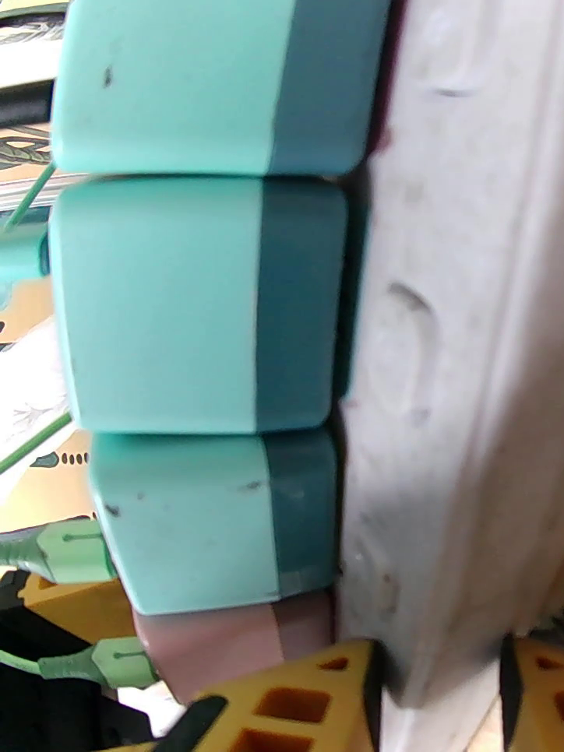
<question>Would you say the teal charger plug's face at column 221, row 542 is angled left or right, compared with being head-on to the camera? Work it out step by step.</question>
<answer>Normal (right, down, forward): x=0.17, y=0.45, z=-0.88
Result: right</answer>
